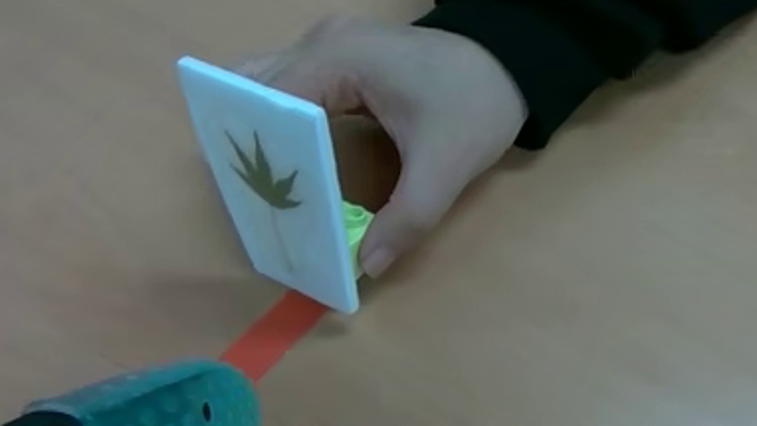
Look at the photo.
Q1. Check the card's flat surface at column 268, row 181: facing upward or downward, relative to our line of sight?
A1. Downward

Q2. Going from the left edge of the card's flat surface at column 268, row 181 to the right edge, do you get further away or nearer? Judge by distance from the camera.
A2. Nearer

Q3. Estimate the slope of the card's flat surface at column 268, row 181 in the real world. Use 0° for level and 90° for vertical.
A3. 80°

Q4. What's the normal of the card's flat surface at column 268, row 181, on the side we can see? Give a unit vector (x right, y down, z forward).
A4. (-0.60, 0.55, -0.59)

